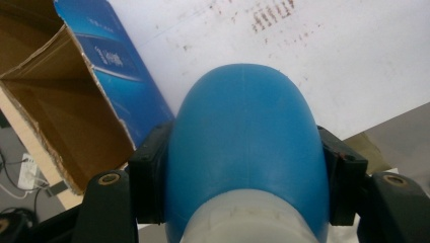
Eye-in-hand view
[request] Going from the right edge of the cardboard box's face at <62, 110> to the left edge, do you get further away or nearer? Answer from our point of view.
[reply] Nearer.
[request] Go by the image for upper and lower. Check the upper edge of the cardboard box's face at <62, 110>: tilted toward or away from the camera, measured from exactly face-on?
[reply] Away.
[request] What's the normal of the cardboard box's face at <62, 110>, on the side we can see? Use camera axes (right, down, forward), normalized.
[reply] (0.87, -0.47, -0.16)
